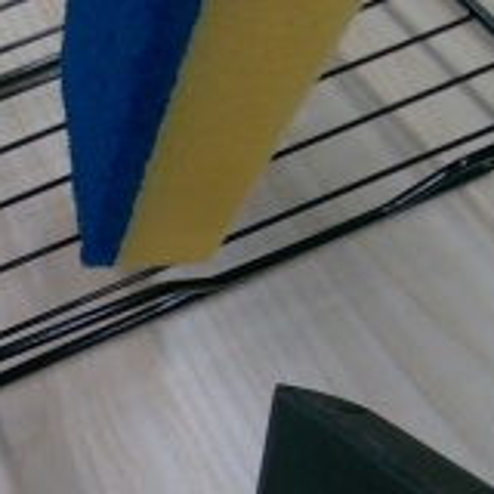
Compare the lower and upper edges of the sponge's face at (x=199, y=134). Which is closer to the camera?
The upper edge
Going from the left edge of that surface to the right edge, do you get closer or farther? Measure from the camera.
Farther
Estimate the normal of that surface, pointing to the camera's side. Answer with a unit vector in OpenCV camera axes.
[0.20, 0.82, -0.53]
